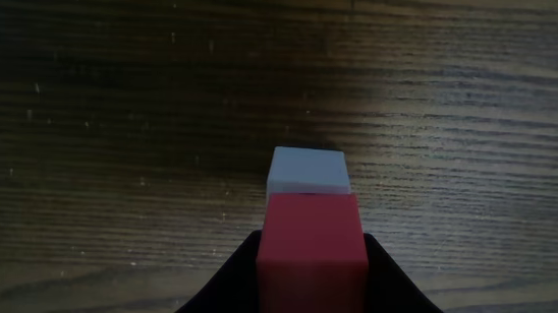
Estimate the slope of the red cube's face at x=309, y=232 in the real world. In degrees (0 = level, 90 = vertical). 84°.
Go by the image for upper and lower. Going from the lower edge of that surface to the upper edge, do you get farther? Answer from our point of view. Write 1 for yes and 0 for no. 1
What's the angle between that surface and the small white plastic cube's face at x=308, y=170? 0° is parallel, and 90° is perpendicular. 2°.
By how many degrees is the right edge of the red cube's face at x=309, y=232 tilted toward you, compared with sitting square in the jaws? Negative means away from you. -3
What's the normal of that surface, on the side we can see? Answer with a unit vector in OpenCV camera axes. (-0.01, -0.87, -0.50)
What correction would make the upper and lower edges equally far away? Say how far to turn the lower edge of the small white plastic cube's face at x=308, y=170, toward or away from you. Turn it 59° away from me.
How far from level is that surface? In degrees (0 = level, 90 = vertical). 85°.
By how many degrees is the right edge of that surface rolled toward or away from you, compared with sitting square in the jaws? 5° away.
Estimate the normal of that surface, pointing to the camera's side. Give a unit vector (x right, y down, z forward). (0.03, -0.87, -0.49)
